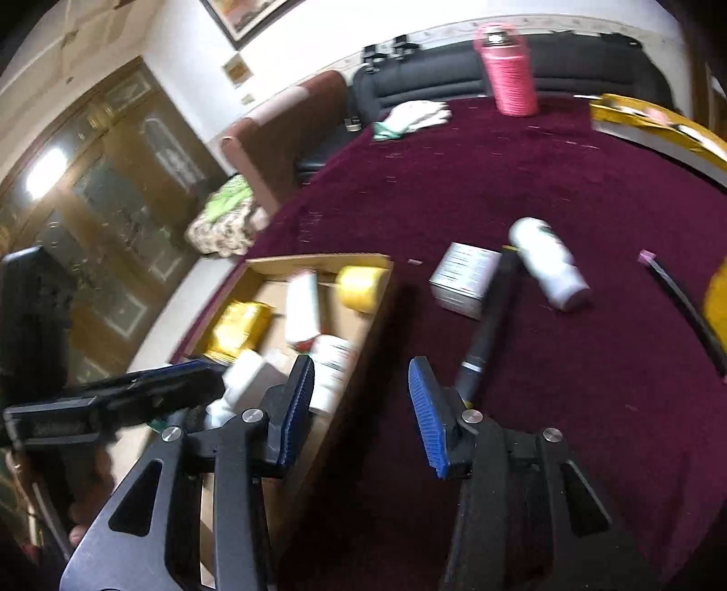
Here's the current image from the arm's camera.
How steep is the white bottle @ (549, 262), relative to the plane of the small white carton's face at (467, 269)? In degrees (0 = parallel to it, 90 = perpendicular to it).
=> 5°
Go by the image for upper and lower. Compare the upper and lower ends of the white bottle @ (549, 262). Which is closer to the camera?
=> The lower end
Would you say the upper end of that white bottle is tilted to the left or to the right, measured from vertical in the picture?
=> To the left
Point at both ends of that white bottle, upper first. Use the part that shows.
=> (518, 218) and (576, 308)
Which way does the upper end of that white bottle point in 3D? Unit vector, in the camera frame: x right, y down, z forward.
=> [-0.13, -0.79, 0.60]
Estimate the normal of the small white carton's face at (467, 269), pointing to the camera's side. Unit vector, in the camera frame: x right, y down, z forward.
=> [-0.40, -0.57, -0.71]
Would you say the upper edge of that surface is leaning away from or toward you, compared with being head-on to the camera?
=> Away from me
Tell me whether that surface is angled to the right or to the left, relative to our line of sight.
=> To the left
